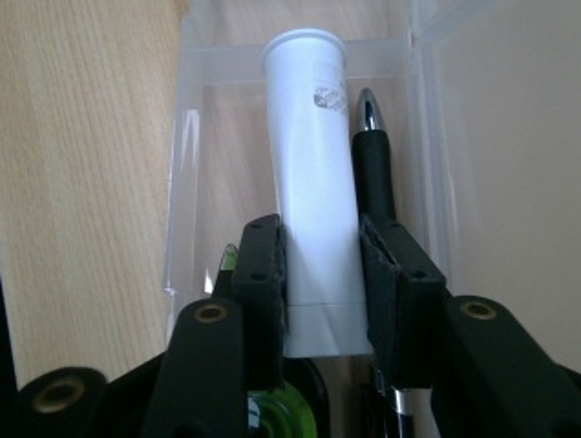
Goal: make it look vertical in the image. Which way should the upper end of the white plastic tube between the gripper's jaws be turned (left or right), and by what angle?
turn it 5 degrees right
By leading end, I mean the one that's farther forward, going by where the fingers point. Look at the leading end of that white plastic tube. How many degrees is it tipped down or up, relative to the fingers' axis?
65 degrees up
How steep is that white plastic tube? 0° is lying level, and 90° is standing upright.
4 degrees
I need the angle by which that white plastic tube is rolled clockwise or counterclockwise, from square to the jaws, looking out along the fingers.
5 degrees counterclockwise
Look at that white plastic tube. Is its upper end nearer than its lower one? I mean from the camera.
no
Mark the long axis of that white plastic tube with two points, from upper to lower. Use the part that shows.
307,28 and 334,355
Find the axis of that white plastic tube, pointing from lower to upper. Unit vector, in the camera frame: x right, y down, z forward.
x=-0.07, y=-0.99, z=0.13
